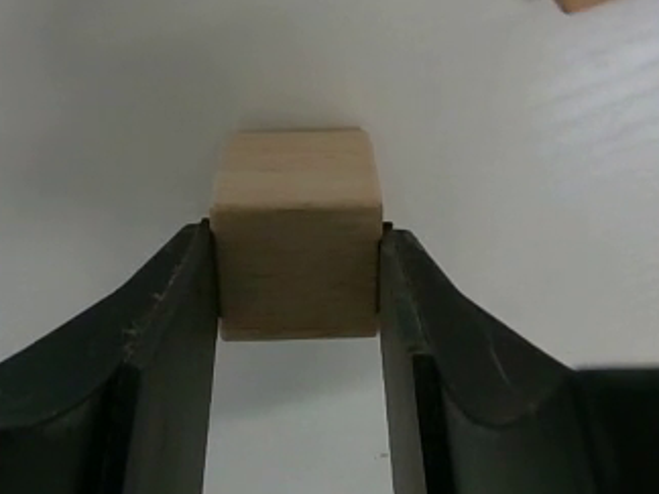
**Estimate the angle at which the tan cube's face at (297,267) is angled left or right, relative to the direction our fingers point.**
3 deg right

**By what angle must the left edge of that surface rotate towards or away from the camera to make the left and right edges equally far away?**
0 deg

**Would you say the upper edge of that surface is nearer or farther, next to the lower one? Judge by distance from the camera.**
nearer

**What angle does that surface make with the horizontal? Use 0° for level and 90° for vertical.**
12 deg

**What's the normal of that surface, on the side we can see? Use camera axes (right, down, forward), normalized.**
x=0.04, y=0.38, z=-0.92

